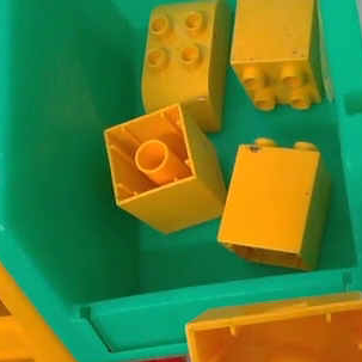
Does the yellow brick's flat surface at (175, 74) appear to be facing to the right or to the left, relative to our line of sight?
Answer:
Left
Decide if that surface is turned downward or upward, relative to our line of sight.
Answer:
Up
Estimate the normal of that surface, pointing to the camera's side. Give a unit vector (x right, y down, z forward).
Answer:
[-0.40, -0.35, -0.85]
